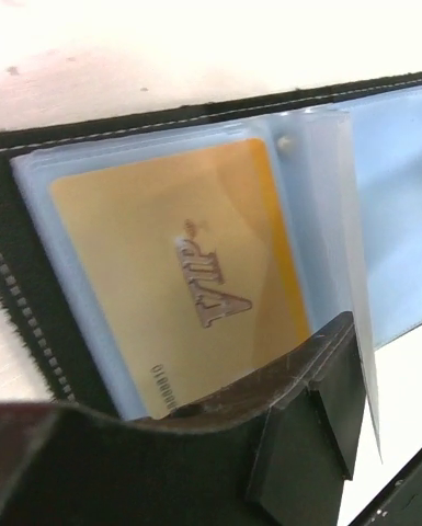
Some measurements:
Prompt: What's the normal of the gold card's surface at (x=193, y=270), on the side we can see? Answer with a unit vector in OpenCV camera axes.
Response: (0.35, 0.22, -0.91)

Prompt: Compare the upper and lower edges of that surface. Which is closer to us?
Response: upper

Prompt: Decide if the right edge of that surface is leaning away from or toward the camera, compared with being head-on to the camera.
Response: away

